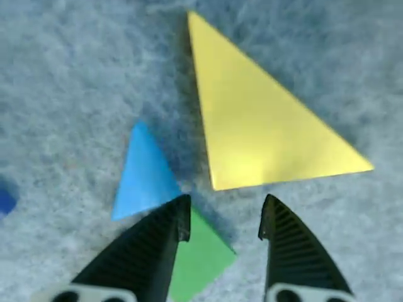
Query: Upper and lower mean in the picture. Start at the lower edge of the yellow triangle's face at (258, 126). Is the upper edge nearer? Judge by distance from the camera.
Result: yes
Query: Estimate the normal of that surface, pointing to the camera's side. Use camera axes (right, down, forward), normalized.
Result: [0.03, 0.38, -0.92]
